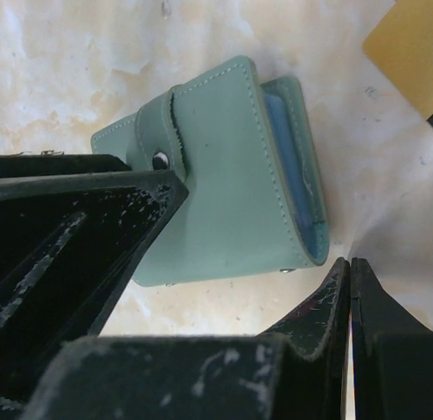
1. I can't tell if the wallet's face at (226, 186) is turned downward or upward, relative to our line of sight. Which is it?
Down
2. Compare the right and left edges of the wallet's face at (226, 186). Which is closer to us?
Right
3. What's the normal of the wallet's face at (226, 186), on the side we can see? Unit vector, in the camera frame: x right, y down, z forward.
[-0.67, 0.19, -0.72]
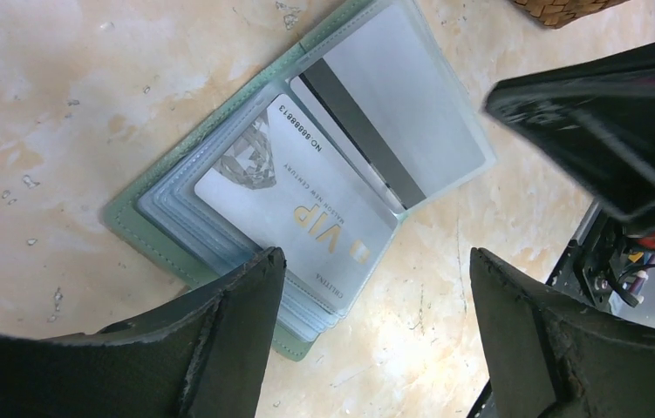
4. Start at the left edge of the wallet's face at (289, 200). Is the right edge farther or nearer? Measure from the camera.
Farther
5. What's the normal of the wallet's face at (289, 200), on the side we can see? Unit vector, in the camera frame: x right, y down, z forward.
[0.50, 0.04, -0.87]
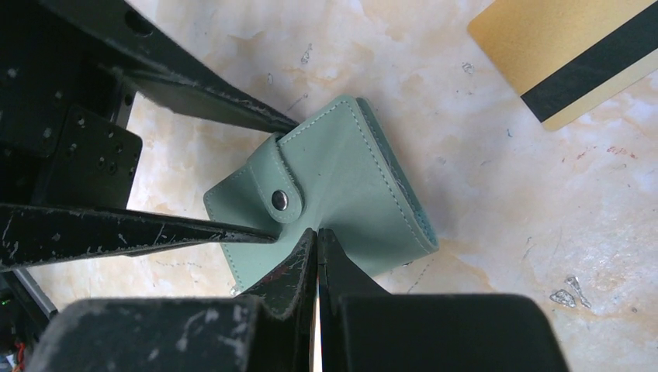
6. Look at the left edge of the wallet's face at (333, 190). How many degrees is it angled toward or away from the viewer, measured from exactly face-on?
26 degrees away
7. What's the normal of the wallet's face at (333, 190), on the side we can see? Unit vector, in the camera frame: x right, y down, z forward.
[-0.45, 0.09, -0.89]
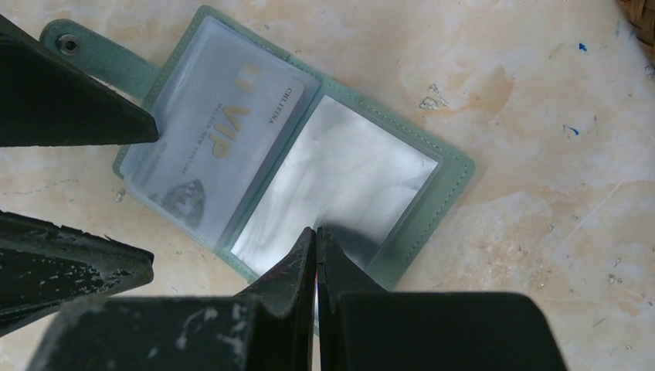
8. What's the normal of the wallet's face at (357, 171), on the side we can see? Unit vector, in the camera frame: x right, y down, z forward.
[-0.10, -0.02, -0.99]
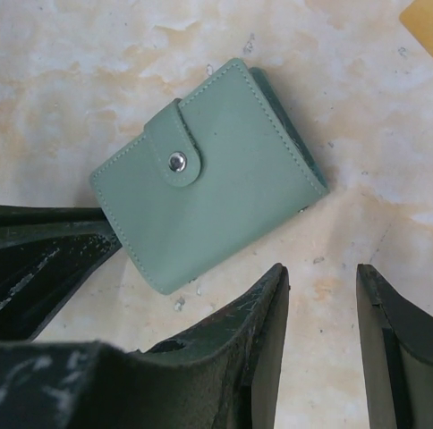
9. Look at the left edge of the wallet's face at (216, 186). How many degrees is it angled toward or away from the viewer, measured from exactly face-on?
30 degrees away
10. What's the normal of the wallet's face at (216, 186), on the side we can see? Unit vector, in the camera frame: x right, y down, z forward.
[-0.49, 0.08, -0.87]
